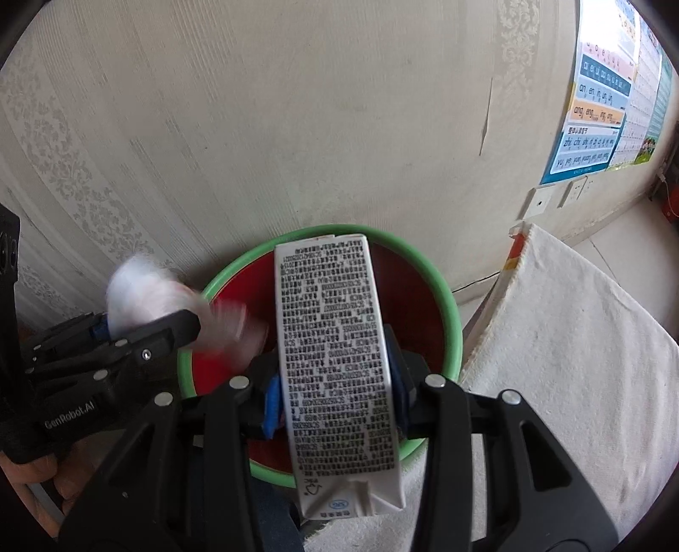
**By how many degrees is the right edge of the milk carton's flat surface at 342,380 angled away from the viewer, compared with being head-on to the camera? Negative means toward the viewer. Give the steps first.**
Normal (right, down, forward): x=-0.06, y=-0.35, z=-0.94
Result: -3

